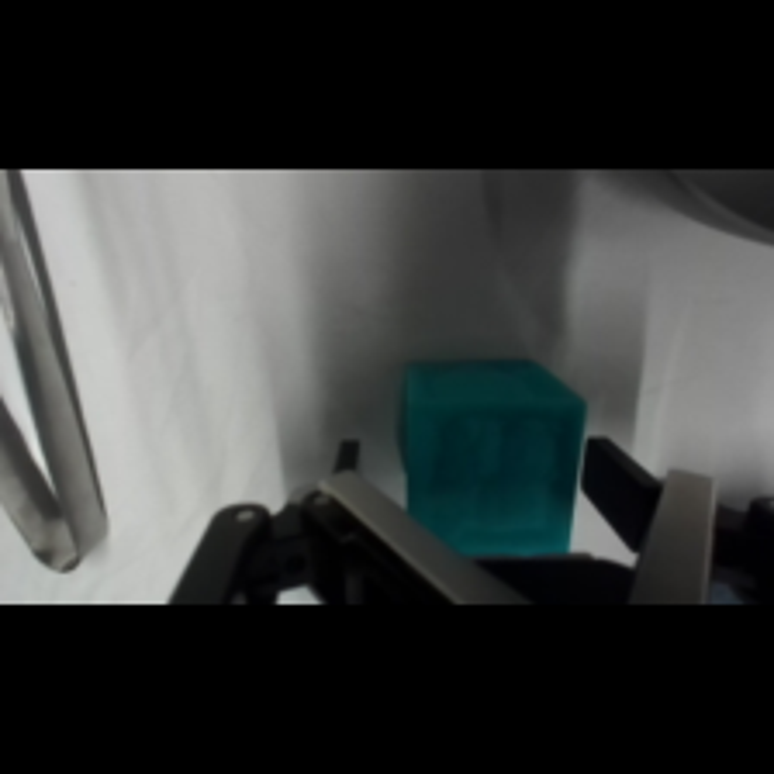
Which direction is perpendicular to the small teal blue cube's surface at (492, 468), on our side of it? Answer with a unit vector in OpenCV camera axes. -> [-0.02, 0.25, -0.97]
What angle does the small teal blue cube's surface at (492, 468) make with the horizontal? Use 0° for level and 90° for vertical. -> 1 degree
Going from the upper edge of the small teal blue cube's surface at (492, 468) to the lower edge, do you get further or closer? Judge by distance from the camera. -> Further
